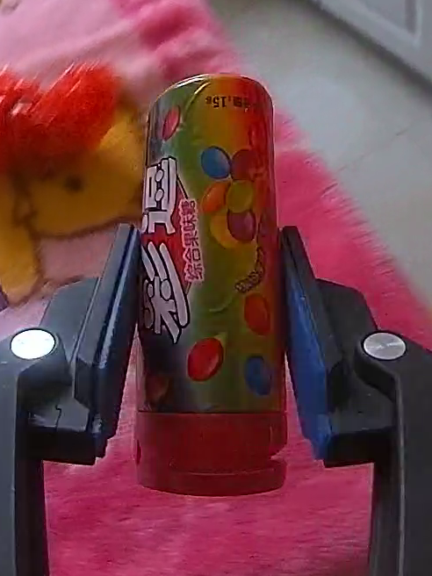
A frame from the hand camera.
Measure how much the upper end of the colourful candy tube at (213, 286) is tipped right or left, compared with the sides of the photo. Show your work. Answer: Ends: upper (209, 74); lower (216, 496)
Result: Left by 1 degree
